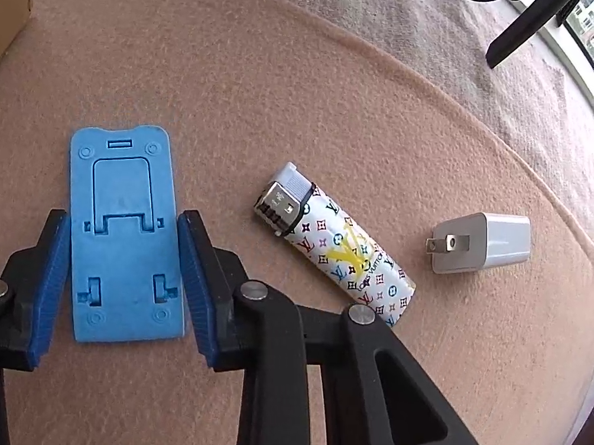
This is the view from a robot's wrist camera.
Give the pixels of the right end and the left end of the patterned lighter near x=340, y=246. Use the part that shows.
x=405, y=312 and x=271, y=180

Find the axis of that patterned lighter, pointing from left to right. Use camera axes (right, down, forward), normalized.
(0.72, 0.66, 0.23)

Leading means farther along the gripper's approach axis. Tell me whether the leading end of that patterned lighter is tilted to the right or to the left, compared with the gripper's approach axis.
Left.

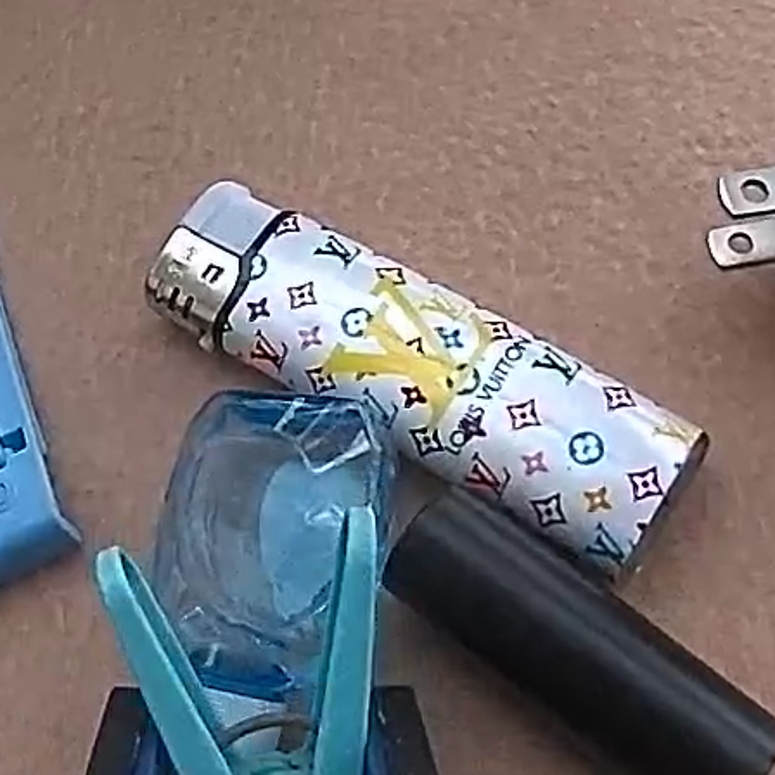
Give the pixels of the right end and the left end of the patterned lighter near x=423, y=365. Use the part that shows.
x=664, y=514 and x=177, y=221

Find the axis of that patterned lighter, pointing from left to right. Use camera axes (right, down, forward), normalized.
(0.79, 0.49, -0.37)

